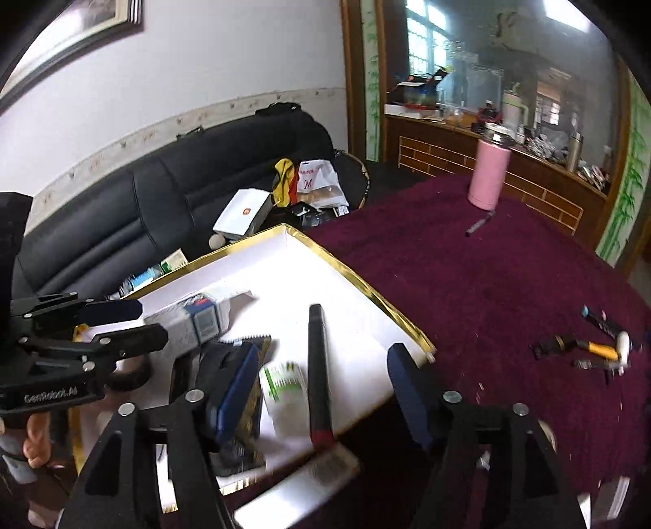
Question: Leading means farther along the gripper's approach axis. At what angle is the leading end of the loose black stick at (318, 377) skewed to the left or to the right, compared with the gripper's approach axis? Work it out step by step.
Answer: Ends: upper (314, 304); lower (322, 449)
Axis, lower to upper (right, down, forward): x=-0.06, y=-0.35, z=0.94
Fingers: x=-0.01, y=-0.19, z=0.98
Result: 3° left

